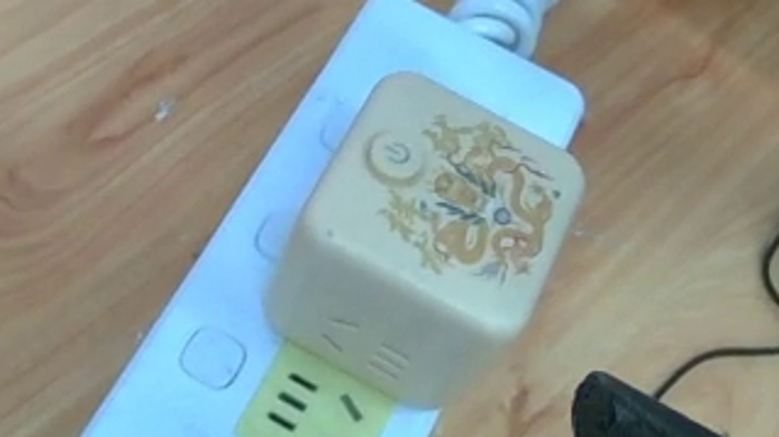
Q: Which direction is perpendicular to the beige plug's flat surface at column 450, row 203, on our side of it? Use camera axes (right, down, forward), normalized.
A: [0.26, -0.45, -0.85]
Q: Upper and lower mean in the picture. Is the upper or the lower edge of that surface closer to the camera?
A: Lower.
